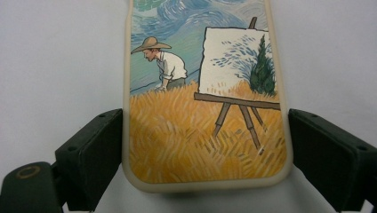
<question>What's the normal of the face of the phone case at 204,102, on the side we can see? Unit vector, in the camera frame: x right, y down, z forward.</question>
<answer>[0.00, -0.16, -0.99]</answer>
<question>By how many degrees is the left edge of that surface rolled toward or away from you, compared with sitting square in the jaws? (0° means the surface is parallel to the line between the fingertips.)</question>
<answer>0 degrees</answer>
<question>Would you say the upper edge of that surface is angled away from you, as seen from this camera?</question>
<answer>Yes</answer>
